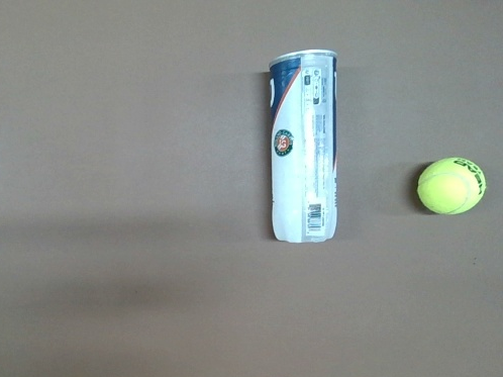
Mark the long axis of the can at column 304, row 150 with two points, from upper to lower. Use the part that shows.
column 302, row 51 and column 305, row 241
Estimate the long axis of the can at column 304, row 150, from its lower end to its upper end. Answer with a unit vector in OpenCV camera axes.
x=-0.04, y=-1.00, z=-0.03
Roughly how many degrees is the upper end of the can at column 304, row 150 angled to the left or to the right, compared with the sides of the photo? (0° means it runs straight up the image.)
to the left by 1 degree
